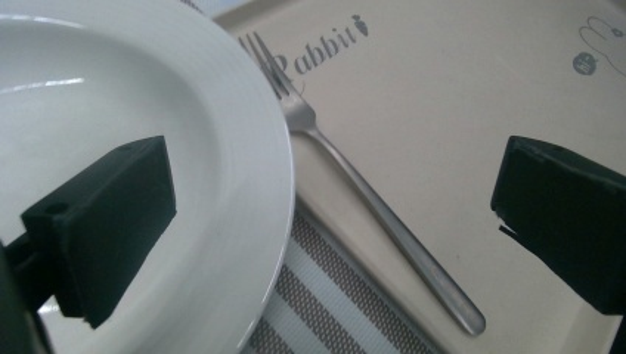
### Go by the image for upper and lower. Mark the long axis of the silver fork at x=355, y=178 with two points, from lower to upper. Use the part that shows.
x=480, y=333 and x=240, y=38

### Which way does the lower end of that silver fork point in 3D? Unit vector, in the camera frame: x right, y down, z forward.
[0.60, 0.77, -0.23]

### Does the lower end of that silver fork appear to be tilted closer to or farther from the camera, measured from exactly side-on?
closer to the camera

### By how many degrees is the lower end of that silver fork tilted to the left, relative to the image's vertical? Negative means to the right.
-39

